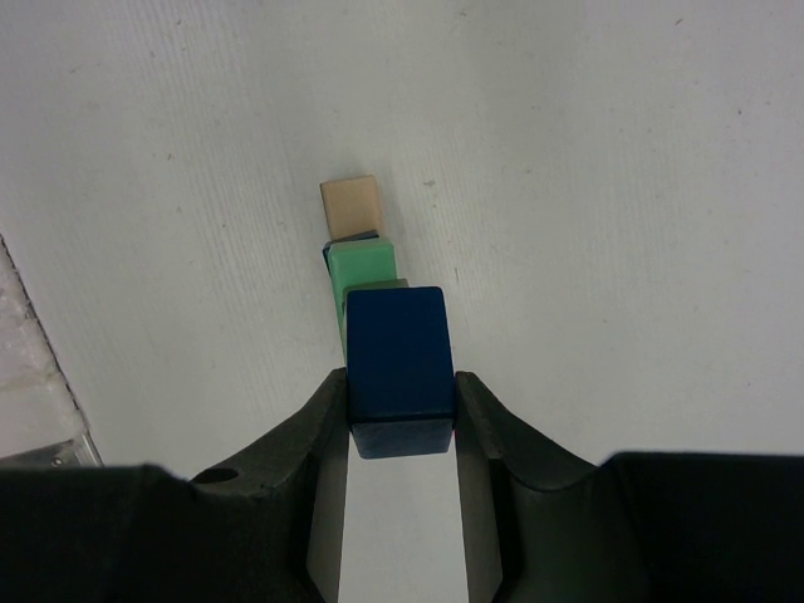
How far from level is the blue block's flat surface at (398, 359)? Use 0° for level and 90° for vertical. 43 degrees.
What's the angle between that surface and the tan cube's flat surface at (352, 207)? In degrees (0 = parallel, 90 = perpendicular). 42 degrees.
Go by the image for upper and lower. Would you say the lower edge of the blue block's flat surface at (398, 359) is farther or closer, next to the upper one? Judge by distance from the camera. Closer.
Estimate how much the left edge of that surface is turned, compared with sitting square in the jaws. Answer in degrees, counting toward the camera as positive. 2
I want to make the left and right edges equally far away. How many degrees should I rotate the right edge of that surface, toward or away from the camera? 0 degrees.
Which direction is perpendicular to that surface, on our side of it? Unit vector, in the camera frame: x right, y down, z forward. (0.01, -0.48, -0.88)
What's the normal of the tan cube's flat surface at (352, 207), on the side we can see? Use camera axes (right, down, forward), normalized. (0.06, 0.22, -0.97)
